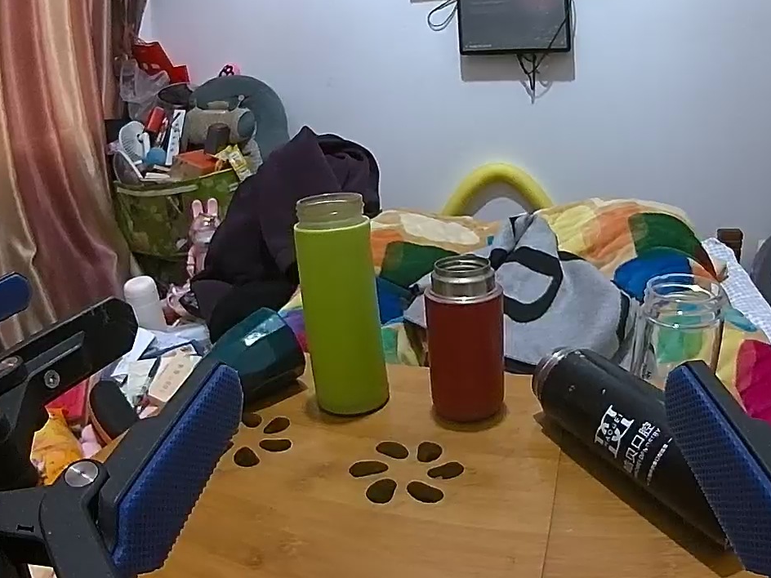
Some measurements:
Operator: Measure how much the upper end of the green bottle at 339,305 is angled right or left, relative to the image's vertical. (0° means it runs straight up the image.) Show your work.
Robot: Ends: upper 328,194; lower 354,415
Result: 7 deg left
